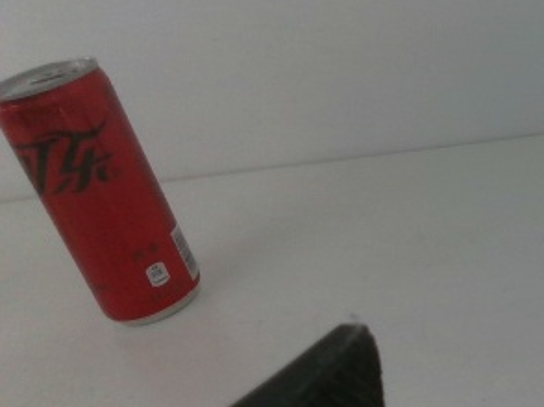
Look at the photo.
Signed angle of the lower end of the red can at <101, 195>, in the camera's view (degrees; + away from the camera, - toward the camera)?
16

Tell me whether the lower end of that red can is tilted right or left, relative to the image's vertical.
Right.

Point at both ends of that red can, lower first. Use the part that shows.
<164, 316> and <35, 68>

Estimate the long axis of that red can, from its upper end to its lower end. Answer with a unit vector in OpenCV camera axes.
(0.35, 0.87, 0.35)

